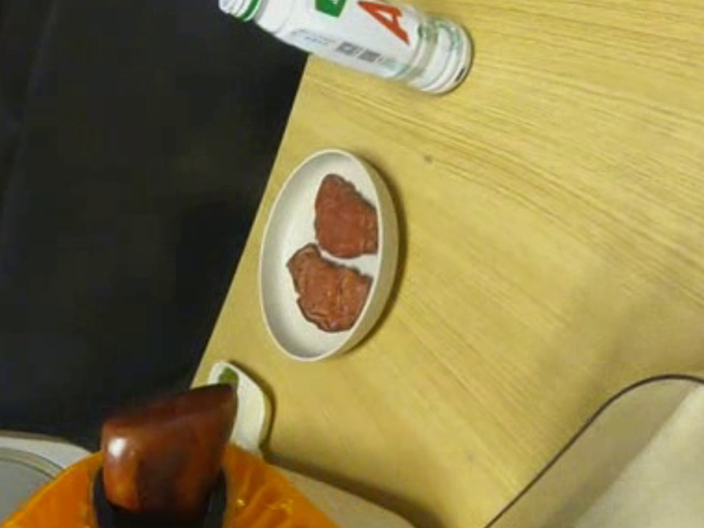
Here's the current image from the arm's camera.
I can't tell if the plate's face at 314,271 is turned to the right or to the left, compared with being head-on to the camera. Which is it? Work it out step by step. Normal (right, down, forward): [-0.81, -0.08, -0.58]
Result: To the left.
